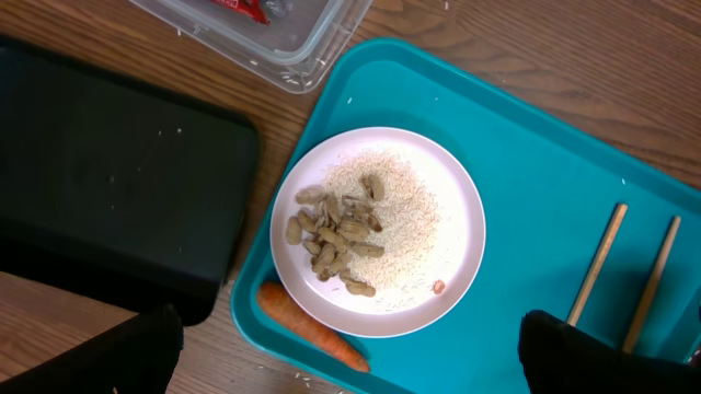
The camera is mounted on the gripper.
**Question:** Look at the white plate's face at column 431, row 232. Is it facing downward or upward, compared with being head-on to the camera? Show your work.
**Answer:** Normal (right, down, forward): [0.00, 0.14, -0.99]
Result: Down

